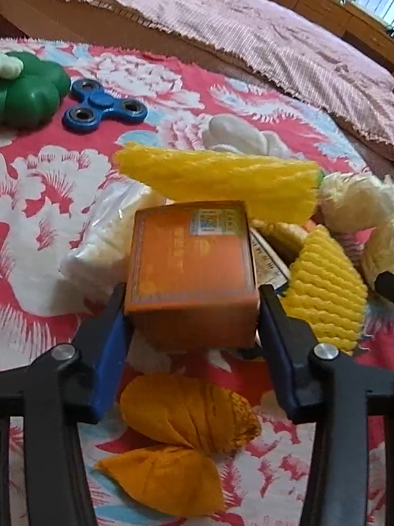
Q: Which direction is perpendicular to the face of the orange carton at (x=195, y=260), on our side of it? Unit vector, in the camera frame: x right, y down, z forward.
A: x=-0.10, y=-0.43, z=-0.90
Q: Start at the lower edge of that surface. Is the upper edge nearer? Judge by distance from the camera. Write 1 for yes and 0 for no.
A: 0
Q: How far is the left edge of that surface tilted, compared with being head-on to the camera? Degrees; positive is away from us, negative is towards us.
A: 7
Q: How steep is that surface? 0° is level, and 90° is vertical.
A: 28 deg
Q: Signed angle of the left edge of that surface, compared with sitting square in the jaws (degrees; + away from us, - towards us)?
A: 6
